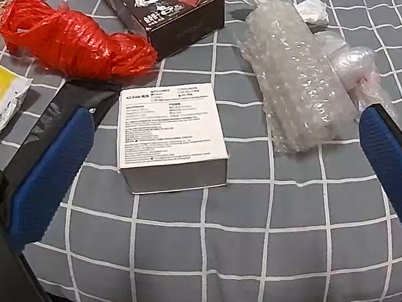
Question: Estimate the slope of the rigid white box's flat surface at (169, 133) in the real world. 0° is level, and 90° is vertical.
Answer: 3 deg

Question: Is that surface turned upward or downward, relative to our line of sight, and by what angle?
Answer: Up by 35 deg

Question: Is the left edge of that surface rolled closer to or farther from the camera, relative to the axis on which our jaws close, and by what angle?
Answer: Closer by 3 deg

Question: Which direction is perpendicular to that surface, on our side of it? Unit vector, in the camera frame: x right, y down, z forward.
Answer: (-0.01, -0.53, -0.85)

